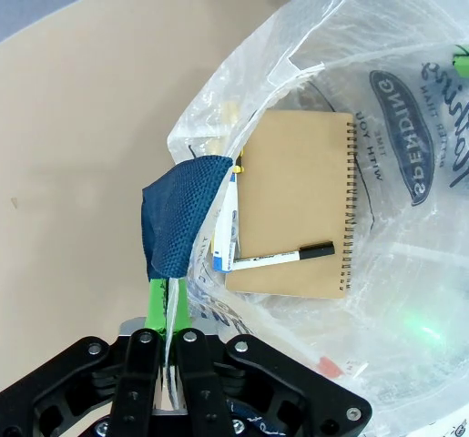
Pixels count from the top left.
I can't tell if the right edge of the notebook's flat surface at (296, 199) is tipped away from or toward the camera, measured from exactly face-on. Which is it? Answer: Away
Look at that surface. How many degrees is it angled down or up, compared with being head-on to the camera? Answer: 0 degrees
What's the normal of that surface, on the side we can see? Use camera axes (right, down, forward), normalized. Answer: [0.08, 0.06, -0.99]
